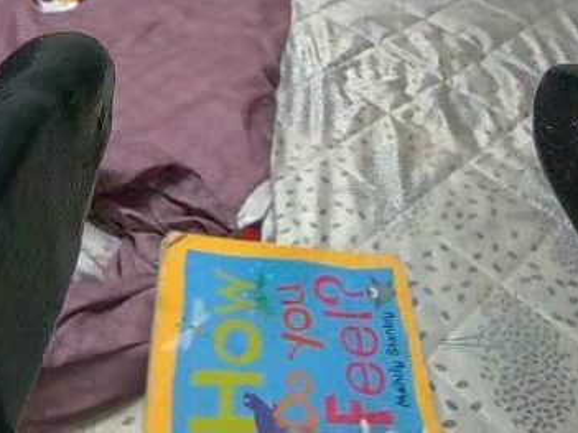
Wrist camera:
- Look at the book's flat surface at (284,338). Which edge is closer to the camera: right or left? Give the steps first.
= Normal (right, down, forward): x=0.25, y=-0.61, z=-0.75
Result: the left edge
